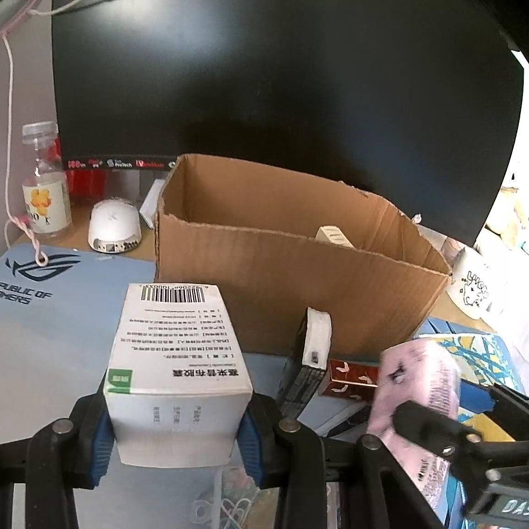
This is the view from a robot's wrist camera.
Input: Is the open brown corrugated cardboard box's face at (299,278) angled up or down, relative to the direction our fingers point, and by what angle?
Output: Down by 29 deg
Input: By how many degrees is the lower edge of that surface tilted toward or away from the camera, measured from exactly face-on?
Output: Away from the camera by 40 deg
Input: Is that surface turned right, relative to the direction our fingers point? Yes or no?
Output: No
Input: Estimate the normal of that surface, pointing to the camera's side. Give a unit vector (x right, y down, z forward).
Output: (0.07, 0.59, -0.80)
